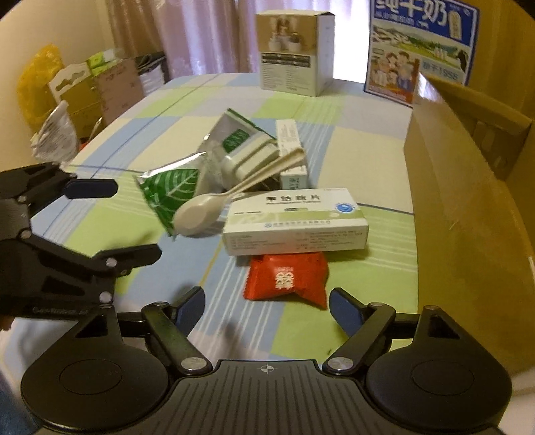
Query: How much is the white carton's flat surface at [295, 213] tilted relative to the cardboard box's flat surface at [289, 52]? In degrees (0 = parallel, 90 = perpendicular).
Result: 76°
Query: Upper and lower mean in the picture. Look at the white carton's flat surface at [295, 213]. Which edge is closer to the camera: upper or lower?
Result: Lower
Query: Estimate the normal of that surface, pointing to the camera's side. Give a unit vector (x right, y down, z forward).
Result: x=-0.06, y=-0.85, z=-0.53
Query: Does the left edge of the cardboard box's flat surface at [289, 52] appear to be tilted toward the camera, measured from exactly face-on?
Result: No
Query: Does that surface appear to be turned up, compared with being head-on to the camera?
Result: No
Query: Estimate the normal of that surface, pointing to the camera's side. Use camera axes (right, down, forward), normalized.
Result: x=-0.47, y=0.67, z=-0.57
